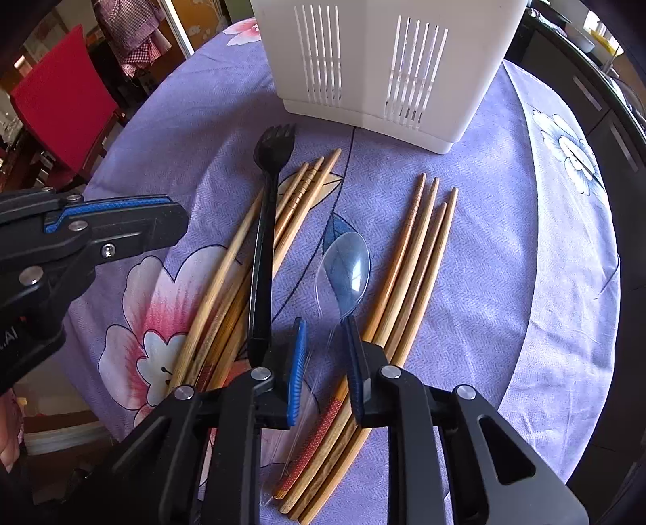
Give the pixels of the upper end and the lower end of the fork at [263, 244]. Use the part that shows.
[277, 122] and [260, 367]
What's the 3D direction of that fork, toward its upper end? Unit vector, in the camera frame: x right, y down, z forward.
[-0.01, -0.96, 0.27]
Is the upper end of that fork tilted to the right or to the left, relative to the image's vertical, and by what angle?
right by 4°
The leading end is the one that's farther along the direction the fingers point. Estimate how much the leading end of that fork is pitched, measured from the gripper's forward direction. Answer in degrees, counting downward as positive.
-61
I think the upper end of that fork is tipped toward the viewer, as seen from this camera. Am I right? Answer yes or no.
no
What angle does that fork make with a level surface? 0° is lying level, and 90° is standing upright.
0°
